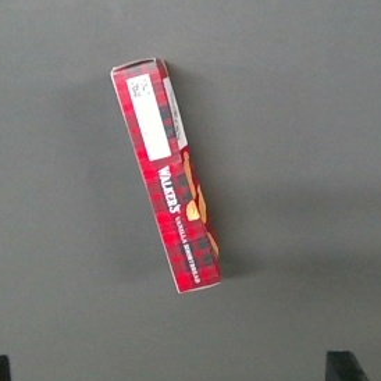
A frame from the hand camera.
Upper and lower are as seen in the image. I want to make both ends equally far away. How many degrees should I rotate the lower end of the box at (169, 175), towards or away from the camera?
turn it towards the camera by 13°
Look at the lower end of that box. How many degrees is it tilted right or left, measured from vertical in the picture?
right by 17°
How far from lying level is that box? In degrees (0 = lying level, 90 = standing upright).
3°
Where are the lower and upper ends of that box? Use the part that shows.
(203, 288) and (134, 61)
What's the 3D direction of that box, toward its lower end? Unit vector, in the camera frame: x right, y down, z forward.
[0.28, 0.93, 0.25]
